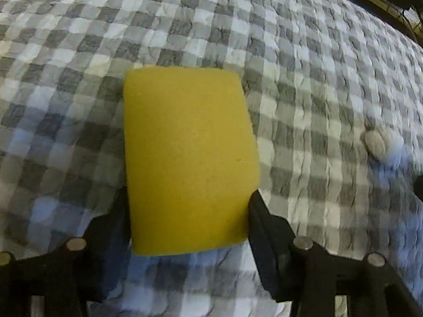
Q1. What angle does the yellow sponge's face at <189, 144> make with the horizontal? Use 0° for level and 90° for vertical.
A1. 3 degrees.

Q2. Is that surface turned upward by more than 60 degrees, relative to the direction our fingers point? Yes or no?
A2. No.

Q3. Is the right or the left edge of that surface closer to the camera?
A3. Left.

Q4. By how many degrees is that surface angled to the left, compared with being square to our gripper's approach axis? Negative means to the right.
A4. -14

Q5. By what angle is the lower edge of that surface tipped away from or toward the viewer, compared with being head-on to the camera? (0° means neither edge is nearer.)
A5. Toward by 21 degrees.

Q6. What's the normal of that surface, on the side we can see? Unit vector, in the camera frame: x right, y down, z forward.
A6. [0.28, -0.31, -0.91]

